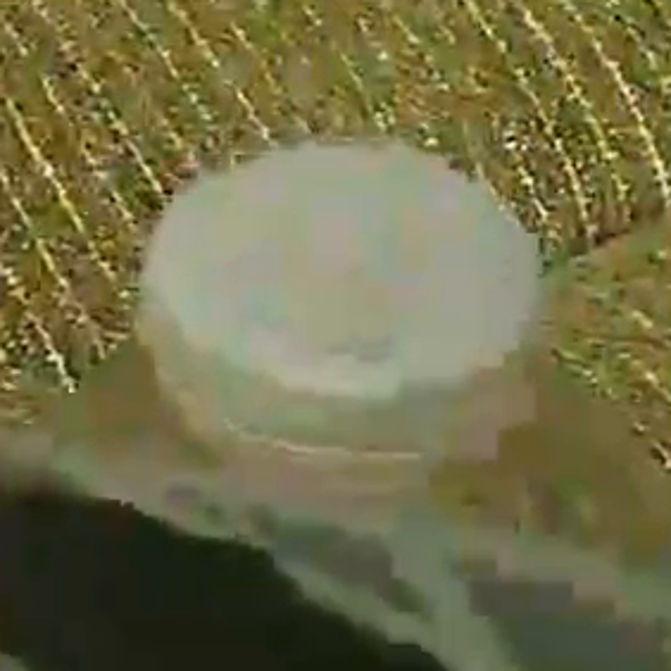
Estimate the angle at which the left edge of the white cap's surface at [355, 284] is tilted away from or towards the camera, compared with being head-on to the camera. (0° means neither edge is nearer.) 2 degrees towards.
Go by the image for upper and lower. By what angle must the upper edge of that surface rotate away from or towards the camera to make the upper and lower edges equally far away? Turn it 47 degrees towards the camera.
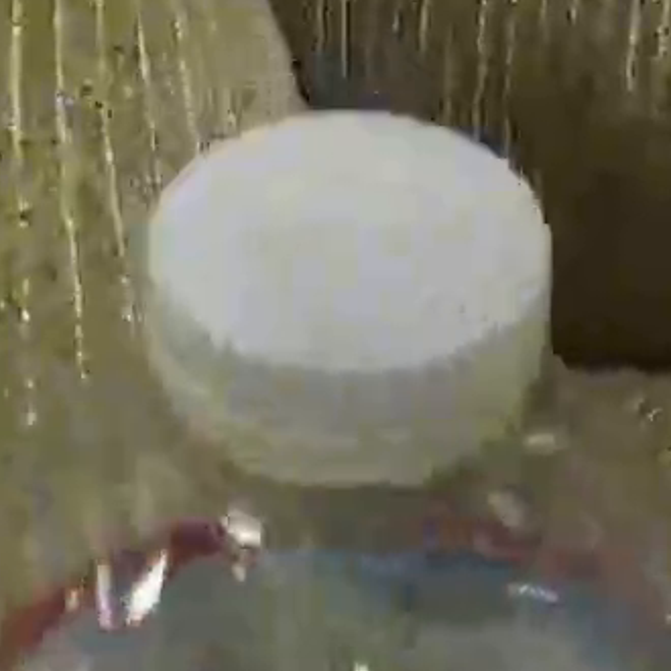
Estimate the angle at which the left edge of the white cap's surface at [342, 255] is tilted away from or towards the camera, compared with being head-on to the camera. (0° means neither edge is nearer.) 3 degrees away.
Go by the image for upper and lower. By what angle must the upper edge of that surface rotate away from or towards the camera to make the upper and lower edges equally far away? Turn it 38 degrees towards the camera.
